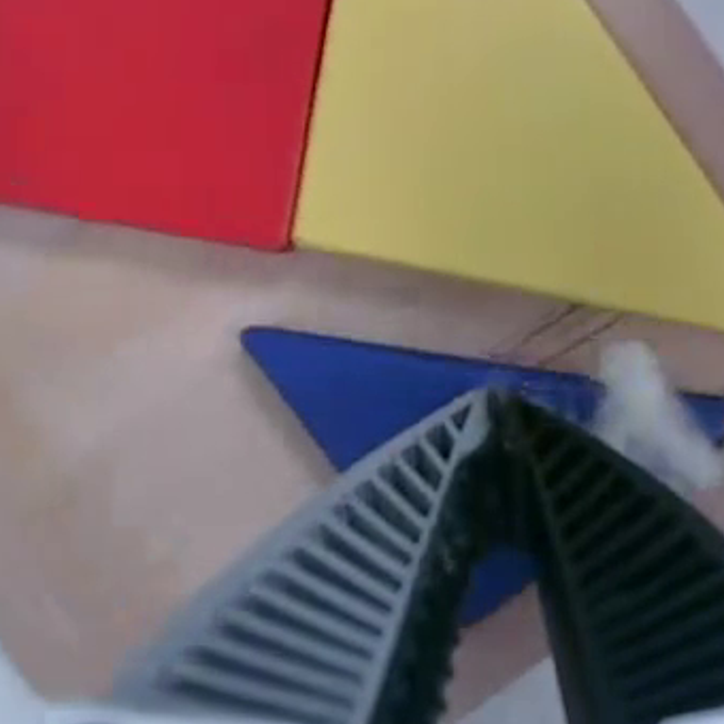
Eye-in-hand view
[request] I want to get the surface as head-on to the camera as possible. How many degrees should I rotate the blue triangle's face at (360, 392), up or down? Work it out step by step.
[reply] Normal (right, down, forward): x=-0.19, y=0.15, z=-0.97
Result: Turn it up by 10 degrees
